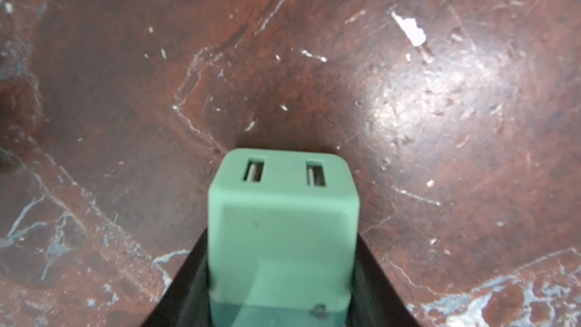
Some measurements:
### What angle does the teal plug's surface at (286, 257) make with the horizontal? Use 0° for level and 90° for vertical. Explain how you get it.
Normal (right, down, forward): x=-0.01, y=0.37, z=-0.93
Up: x=-0.04, y=0.52, z=-0.85
Result: 10 deg

